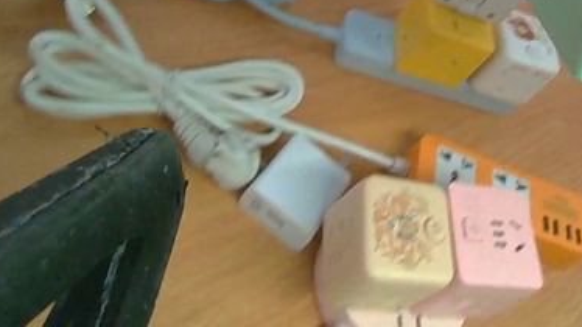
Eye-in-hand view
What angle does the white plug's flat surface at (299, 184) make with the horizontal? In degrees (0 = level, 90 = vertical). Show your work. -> Normal (right, down, forward): (0.33, -0.40, -0.85)
Up: (0.34, -0.41, -0.85)
Result: 0 degrees.
